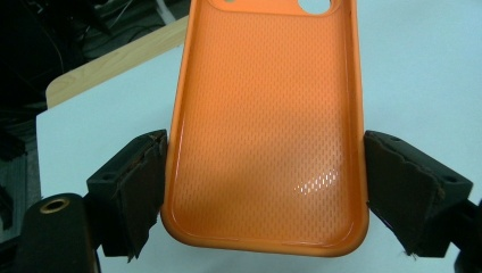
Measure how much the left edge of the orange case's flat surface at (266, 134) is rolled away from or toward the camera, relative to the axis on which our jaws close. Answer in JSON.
{"direction": "away", "degrees": 2}
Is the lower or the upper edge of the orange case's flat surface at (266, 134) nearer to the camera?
the lower edge
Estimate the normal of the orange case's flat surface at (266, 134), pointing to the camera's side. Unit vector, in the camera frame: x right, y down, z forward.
x=-0.03, y=-0.24, z=-0.97
